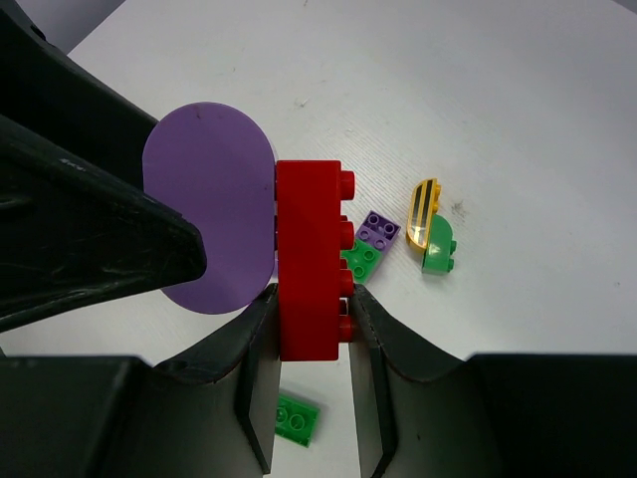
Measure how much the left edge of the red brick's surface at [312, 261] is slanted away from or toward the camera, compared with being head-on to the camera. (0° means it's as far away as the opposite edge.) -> 3° toward
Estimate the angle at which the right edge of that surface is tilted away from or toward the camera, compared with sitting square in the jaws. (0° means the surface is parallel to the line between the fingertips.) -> 4° away
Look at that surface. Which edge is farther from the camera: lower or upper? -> Lower
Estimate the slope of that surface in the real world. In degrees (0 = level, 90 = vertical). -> 26°
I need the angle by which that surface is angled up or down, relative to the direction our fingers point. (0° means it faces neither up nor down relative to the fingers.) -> 40° up
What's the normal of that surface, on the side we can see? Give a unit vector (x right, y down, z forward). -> x=0.07, y=0.16, z=-0.98
